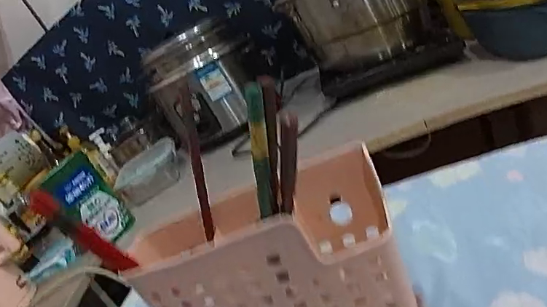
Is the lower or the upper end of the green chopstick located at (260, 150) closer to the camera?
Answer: The upper end
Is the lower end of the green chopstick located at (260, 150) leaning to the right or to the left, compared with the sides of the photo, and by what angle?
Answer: To the right by 6°
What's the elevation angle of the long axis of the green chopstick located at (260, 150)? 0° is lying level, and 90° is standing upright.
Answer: 66°
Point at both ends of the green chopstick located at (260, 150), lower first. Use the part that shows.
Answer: (266, 218) and (252, 82)
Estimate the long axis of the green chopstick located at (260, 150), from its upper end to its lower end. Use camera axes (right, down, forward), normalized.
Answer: x=0.07, y=0.90, z=0.43
